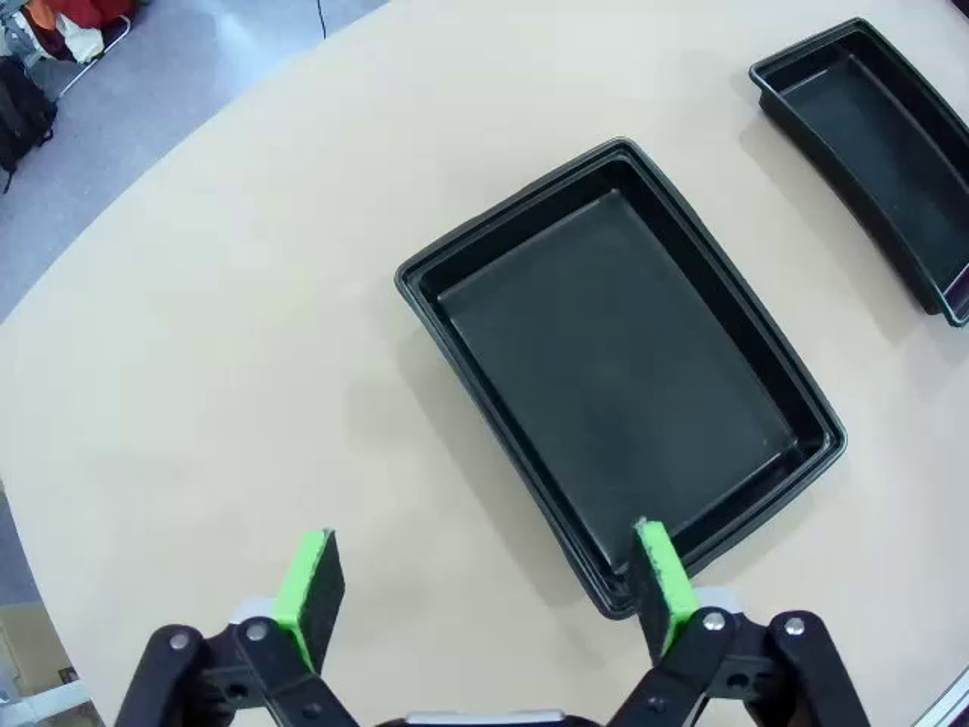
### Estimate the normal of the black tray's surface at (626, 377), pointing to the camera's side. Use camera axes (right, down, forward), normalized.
x=-0.11, y=-0.19, z=-0.98

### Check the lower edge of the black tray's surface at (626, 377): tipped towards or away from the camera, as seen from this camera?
towards the camera

